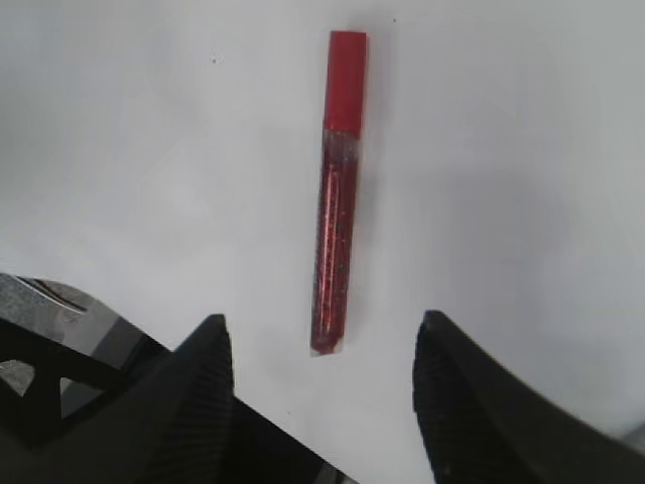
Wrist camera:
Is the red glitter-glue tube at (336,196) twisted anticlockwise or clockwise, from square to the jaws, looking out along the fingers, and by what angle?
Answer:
3° clockwise.
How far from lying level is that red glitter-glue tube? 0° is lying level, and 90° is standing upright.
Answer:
1°.
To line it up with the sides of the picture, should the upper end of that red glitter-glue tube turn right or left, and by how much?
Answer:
Turn it 4° left.
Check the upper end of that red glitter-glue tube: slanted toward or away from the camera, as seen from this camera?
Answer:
Toward.
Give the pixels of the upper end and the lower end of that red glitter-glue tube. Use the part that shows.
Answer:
(348,31) and (324,355)
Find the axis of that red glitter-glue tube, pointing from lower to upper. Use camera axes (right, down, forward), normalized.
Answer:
(0.06, -0.92, -0.38)
